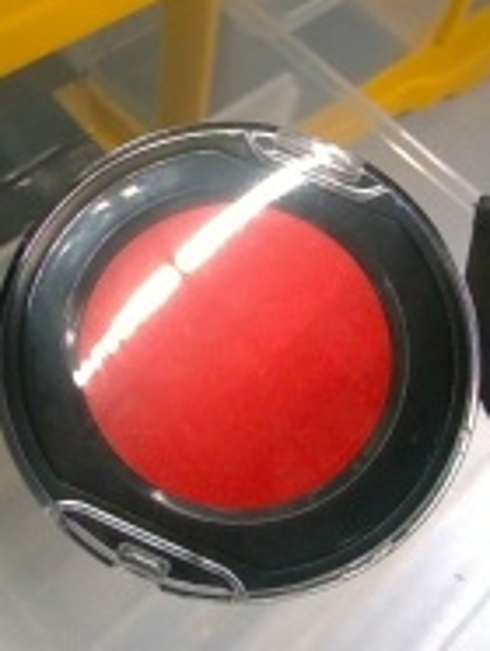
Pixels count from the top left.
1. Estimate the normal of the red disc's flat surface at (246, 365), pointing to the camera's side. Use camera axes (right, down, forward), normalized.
x=0.06, y=-0.23, z=-0.97
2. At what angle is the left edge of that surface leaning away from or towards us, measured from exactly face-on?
4 degrees towards
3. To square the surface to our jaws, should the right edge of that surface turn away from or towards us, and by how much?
turn it 1 degree away from us
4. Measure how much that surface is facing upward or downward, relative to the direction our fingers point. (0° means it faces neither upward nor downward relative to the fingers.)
31 degrees up
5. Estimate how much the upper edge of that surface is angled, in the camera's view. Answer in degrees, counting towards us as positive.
-10
